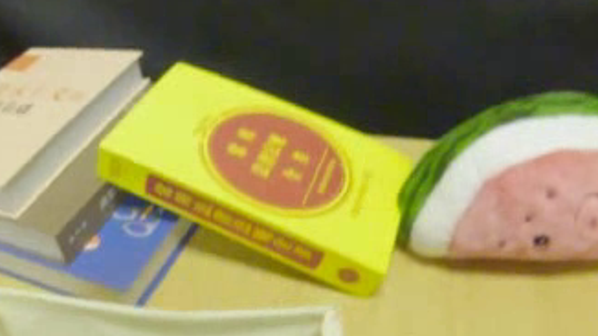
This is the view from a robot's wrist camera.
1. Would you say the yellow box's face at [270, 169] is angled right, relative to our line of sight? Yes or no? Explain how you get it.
Normal (right, down, forward): (0.31, -0.67, -0.67)
Result: Yes
